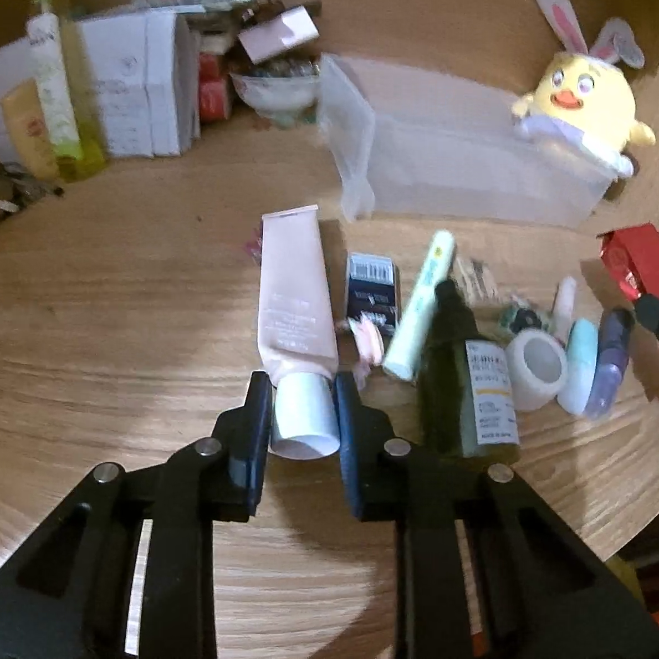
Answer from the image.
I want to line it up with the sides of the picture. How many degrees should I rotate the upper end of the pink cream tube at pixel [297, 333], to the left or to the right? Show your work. Ends: upper [286, 207]; lower [310, 458]
Result: turn it 6 deg right
